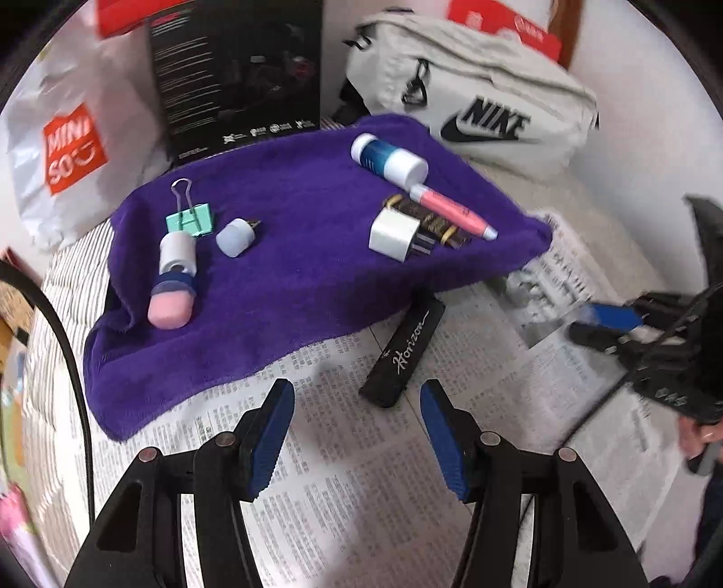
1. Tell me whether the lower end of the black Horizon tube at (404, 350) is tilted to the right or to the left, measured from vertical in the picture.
to the left
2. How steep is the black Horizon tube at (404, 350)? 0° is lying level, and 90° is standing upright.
1 degree
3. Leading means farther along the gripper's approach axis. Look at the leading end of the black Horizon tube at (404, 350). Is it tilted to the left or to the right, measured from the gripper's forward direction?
to the right
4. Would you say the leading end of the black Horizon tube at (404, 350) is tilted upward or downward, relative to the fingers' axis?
upward
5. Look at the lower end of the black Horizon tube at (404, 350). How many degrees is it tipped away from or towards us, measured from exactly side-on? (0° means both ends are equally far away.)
towards us by 28 degrees
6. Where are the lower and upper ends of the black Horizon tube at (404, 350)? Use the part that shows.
(373, 404) and (433, 294)
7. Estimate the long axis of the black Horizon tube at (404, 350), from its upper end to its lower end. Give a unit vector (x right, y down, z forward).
x=-0.50, y=0.69, z=-0.53
